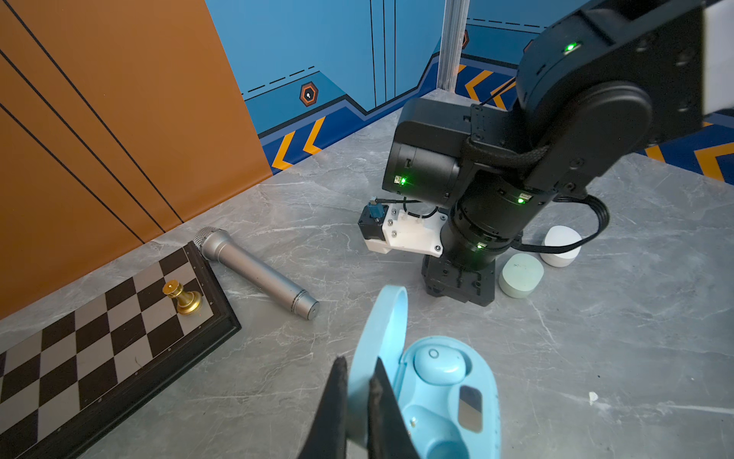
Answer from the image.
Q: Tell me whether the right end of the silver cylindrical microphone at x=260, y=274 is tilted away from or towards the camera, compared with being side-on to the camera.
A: Towards
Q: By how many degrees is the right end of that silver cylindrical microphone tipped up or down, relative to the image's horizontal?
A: Down by 35 degrees
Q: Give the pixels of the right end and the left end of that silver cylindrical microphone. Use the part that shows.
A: x=317, y=314 and x=198, y=231
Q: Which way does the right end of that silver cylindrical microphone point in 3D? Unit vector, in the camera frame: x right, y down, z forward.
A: [0.85, 0.39, -0.35]
